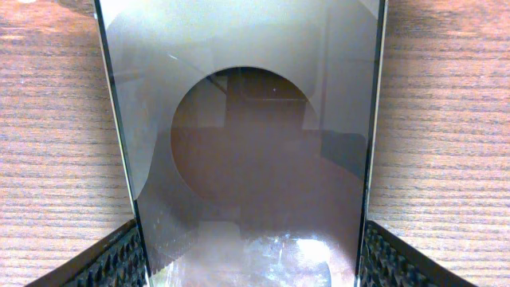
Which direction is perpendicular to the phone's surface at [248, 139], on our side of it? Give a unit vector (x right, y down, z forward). [-0.01, 0.31, -0.95]
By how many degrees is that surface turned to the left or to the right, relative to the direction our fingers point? 0 deg
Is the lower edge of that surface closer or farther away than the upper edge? farther away
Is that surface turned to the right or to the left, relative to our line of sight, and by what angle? left by 2 deg
